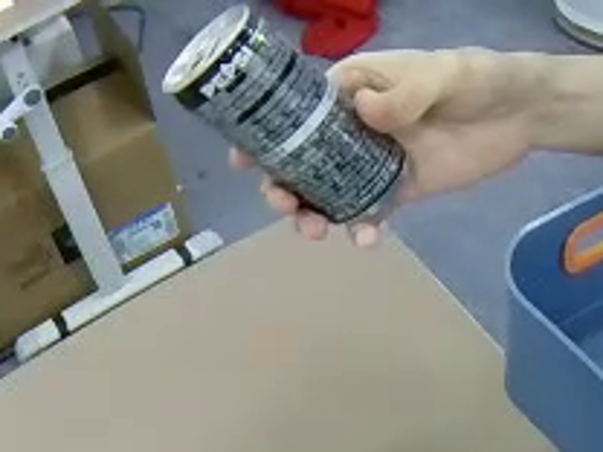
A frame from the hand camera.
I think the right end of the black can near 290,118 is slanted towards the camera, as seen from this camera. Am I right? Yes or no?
no
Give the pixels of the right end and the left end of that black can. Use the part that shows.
384,200 and 194,37
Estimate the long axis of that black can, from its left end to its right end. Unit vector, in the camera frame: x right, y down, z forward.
x=0.66, y=0.54, z=0.53
